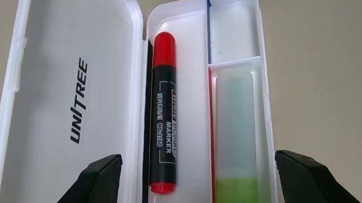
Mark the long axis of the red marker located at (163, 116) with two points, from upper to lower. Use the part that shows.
(162, 32) and (164, 194)
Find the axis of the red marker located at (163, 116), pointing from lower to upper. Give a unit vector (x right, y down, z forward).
(-0.03, -0.90, 0.44)
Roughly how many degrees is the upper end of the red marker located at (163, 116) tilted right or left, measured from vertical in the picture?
1° left
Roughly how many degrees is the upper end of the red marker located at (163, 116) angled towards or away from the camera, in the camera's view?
25° away
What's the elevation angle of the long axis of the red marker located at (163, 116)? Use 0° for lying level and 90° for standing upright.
1°
